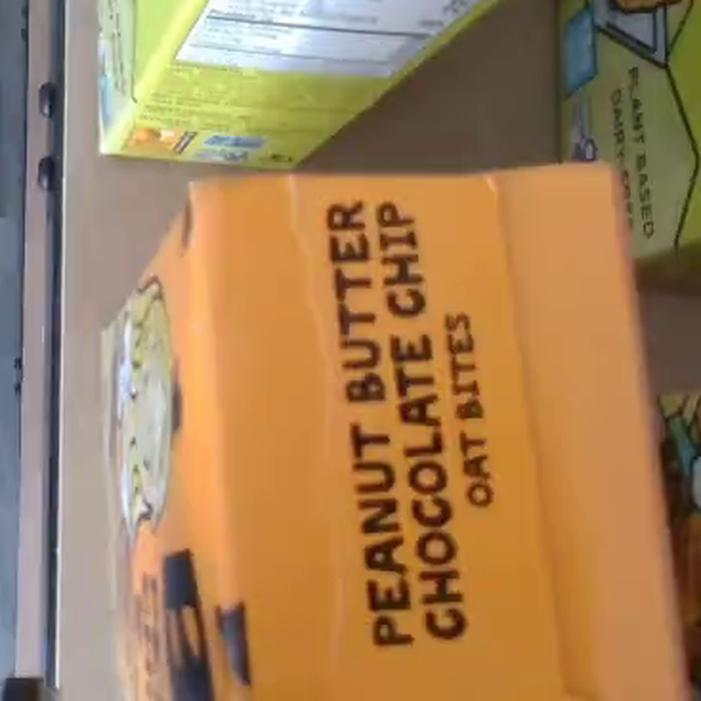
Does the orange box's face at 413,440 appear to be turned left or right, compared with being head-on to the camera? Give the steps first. Normal (right, down, forward): x=0.20, y=-0.12, z=-0.97
Result: Right.
